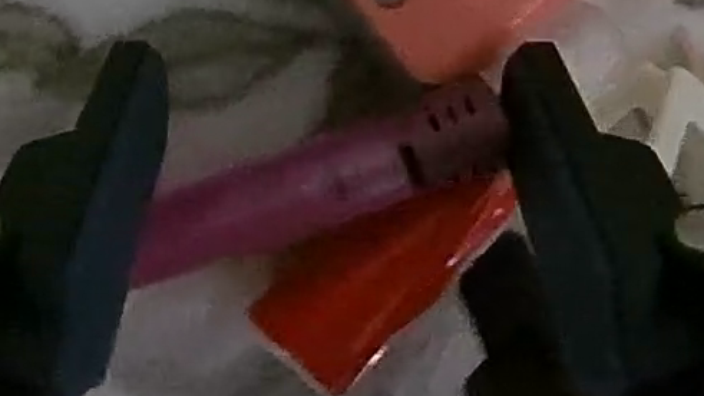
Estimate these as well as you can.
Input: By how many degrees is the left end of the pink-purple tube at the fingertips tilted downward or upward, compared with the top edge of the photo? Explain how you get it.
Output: Ends: left <121, 252>; right <504, 114>
Result: down by 20 degrees
